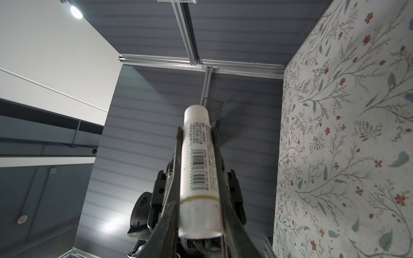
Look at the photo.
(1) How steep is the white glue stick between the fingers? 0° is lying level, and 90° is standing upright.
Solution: 15 degrees
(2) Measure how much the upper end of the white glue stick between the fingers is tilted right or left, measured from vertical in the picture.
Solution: left by 2 degrees
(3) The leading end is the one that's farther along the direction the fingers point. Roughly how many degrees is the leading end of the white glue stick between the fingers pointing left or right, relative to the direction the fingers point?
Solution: left by 2 degrees
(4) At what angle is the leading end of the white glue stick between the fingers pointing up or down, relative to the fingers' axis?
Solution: up by 26 degrees
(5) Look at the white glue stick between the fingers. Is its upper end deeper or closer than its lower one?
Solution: deeper
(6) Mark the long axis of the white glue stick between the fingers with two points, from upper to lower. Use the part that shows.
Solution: (196, 105) and (200, 238)
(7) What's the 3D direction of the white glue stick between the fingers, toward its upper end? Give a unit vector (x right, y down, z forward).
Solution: (-0.06, -0.81, 0.58)
